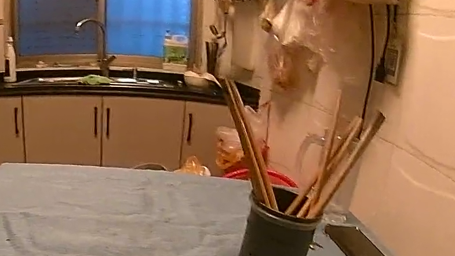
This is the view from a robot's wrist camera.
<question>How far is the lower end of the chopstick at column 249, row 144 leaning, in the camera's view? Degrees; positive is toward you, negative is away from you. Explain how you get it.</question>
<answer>Ends: lower column 270, row 212; upper column 224, row 78
Axis, upper to lower (right, down, forward): (0.33, 0.94, -0.08)
Result: 1</answer>
